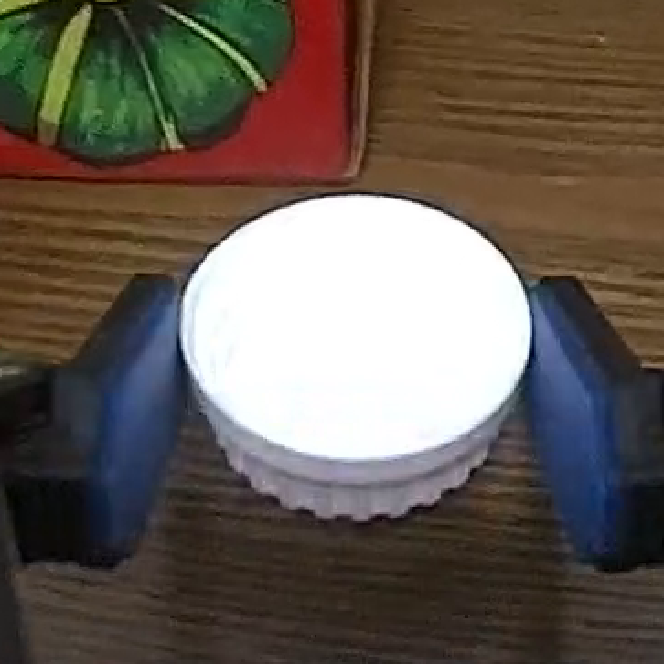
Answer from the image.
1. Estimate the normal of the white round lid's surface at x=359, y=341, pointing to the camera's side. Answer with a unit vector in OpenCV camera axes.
x=-0.02, y=-0.67, z=-0.74
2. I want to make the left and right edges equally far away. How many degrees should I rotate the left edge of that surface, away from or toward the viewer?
turn it toward the viewer by 1 degree
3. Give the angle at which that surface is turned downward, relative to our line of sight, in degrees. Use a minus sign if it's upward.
-42
